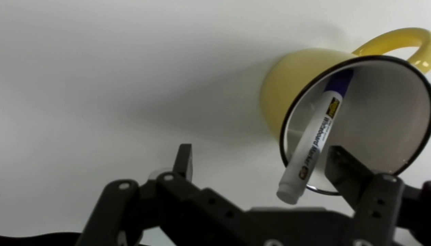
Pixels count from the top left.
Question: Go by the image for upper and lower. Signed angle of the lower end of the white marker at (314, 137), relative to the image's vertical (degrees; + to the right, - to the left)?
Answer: -24

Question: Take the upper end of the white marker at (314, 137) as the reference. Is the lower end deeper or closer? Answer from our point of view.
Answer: Closer

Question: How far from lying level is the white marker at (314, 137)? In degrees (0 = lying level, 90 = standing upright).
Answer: 41 deg

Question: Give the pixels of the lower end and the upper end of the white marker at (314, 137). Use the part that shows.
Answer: (285, 202) and (346, 67)

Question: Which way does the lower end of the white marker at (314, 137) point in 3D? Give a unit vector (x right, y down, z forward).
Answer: x=-0.51, y=0.76, z=-0.41

